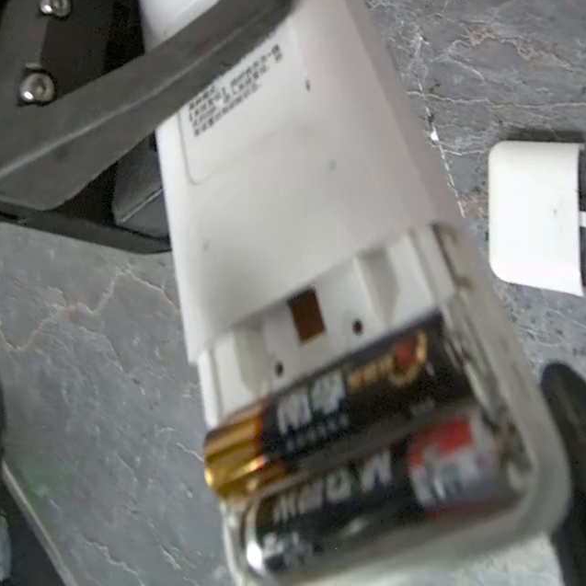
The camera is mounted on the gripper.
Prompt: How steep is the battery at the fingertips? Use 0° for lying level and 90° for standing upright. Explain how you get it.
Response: Ends: right (456, 348); left (204, 472)
Axis, left to right (right, down, forward): x=0.79, y=-0.40, z=-0.47
Up: x=-0.61, y=0.13, z=-0.78
Result: 9 degrees

